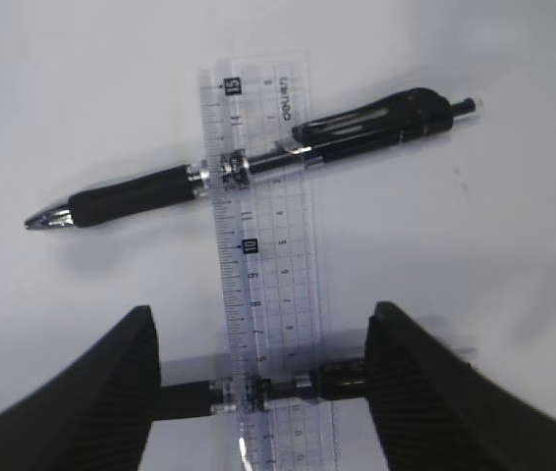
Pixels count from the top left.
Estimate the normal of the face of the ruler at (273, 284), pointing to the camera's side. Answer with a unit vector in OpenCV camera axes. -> (0.10, 0.25, -0.96)
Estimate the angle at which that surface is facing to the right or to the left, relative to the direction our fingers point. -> 3° to the right.
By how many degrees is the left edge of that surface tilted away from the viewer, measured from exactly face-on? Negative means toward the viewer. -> -6
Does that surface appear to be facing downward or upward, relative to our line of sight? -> Downward.
